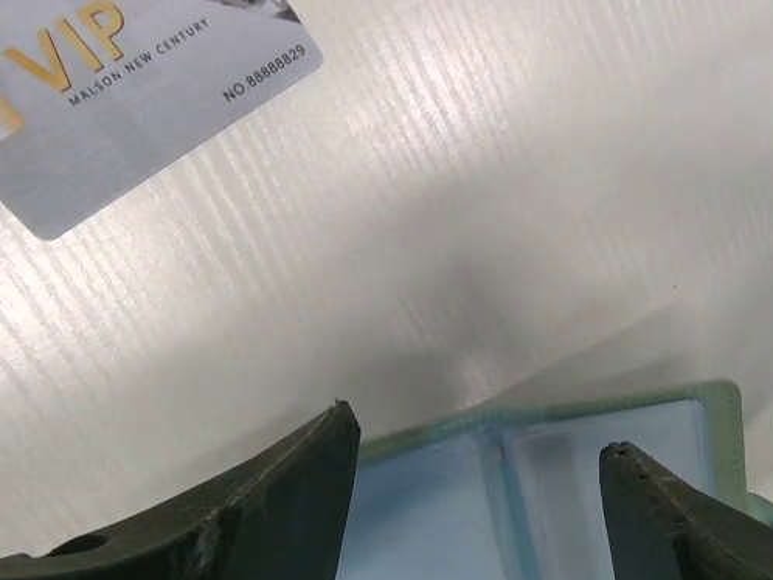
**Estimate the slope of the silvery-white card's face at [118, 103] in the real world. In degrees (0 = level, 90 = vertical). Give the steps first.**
Normal (right, down, forward): [0.21, 0.03, -0.98]
Up: [0.22, 0.03, -0.98]
Result: 0°

